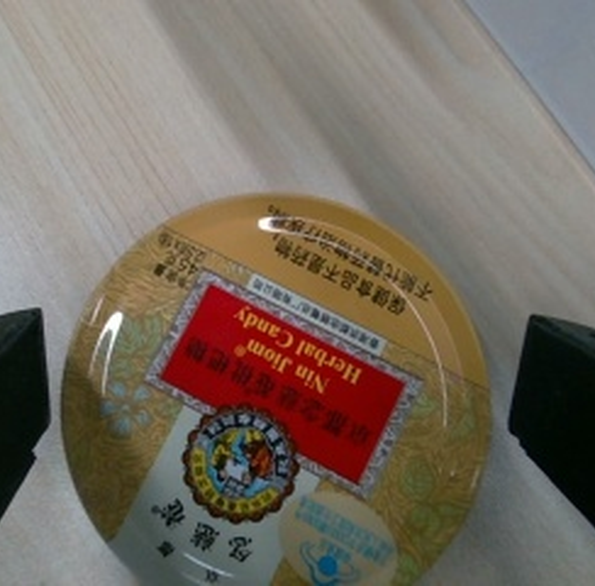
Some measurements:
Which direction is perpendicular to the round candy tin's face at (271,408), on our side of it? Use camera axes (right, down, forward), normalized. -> x=0.11, y=-0.15, z=-0.98
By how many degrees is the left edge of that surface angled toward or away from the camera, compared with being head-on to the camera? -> 4 degrees toward
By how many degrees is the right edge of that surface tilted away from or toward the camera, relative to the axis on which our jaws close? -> 2 degrees toward
